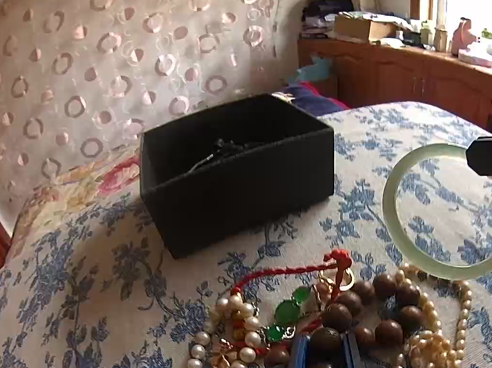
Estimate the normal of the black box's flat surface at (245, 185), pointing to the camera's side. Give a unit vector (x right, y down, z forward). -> [0.31, 0.45, -0.83]
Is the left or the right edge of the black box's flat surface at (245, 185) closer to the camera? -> Left.
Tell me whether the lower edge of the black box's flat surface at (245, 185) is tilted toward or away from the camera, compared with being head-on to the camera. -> Away.
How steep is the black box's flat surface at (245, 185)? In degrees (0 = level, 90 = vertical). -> 90 deg.
